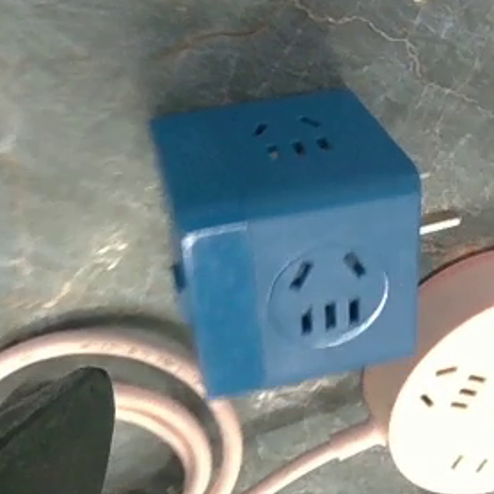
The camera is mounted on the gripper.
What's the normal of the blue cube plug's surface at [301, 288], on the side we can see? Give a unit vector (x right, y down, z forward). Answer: [0.21, 0.47, -0.86]
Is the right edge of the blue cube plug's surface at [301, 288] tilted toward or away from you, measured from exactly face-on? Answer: Away.
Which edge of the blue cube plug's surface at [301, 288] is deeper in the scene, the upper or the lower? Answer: Lower.
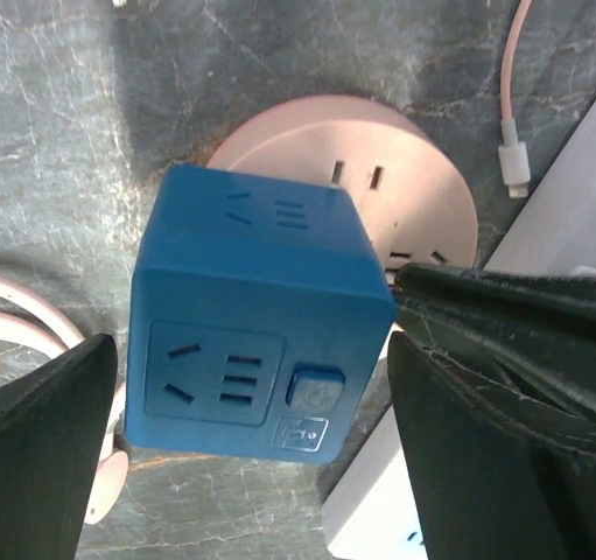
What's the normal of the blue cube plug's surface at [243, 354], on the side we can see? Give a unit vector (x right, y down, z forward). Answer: [0.10, 0.49, -0.86]
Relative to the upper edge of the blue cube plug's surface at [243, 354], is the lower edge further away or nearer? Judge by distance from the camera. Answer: Further away.
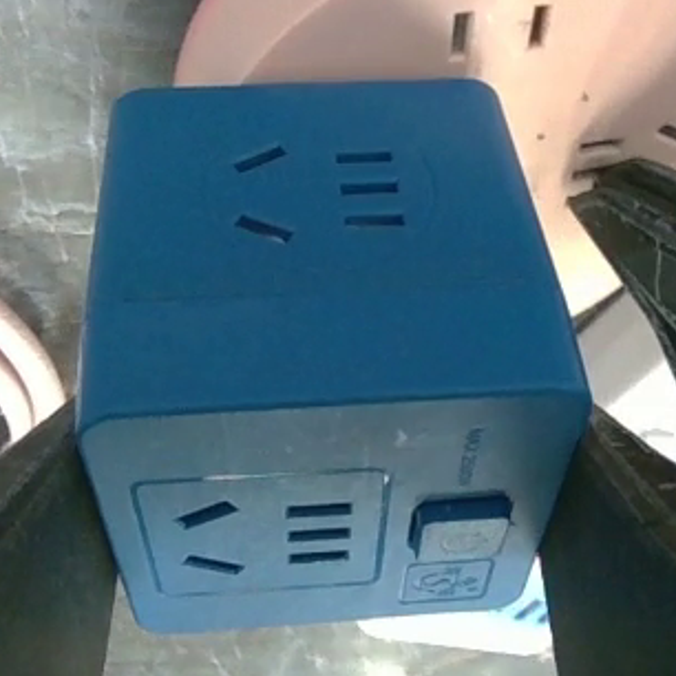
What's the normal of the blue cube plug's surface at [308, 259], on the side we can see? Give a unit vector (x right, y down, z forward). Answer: [0.02, -0.61, -0.79]
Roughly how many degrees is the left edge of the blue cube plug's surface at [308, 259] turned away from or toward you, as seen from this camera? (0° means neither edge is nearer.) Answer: 0°.
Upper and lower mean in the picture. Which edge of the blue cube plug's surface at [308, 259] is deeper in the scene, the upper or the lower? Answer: Upper.
